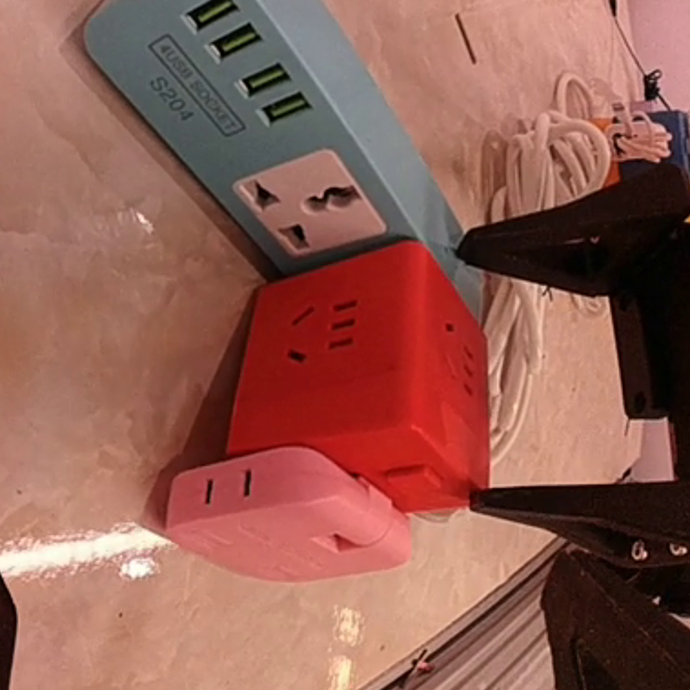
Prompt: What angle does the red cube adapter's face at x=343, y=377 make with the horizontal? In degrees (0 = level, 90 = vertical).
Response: 87 degrees

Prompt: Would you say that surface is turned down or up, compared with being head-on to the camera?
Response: up

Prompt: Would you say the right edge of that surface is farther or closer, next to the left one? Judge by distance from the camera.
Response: closer

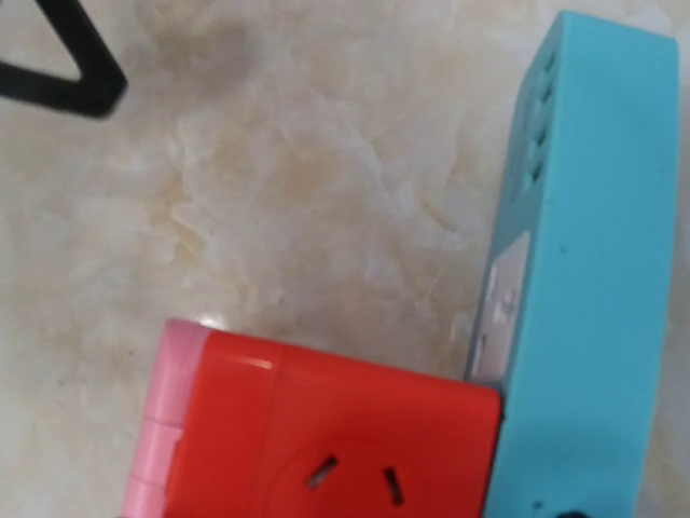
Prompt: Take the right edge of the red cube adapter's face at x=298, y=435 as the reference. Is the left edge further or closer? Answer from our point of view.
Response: further

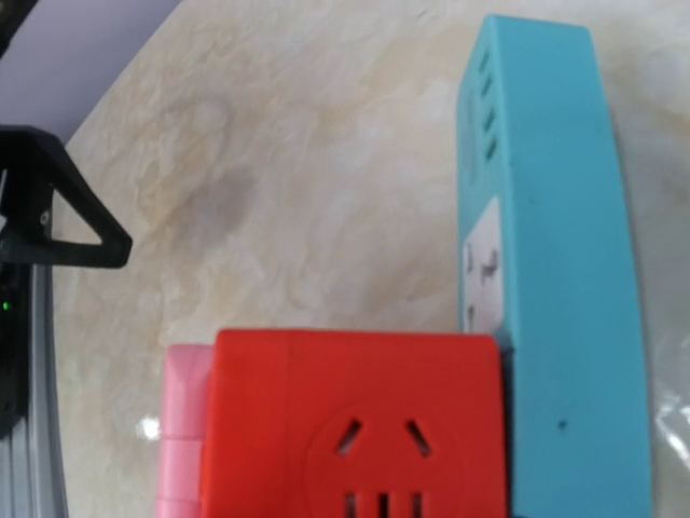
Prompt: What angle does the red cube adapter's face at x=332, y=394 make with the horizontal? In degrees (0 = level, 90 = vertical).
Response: 41 degrees

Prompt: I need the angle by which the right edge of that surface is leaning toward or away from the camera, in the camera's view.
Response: away from the camera by 2 degrees

